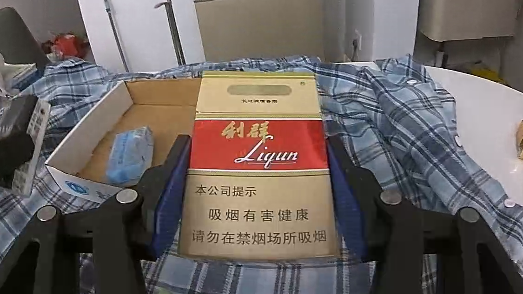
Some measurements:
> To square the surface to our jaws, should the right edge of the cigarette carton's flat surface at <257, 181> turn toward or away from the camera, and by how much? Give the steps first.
Normal (right, down, forward): [0.02, -0.46, -0.89]
Line between the fingertips: [1.00, 0.00, 0.03]
Result: 0°
